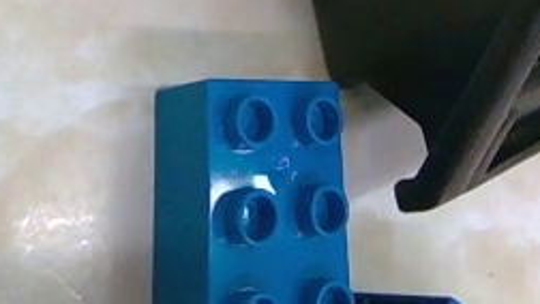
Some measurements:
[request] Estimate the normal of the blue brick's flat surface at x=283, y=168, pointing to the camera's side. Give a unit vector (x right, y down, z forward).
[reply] x=0.58, y=-0.03, z=-0.81
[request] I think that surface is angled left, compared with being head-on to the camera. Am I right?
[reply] No.
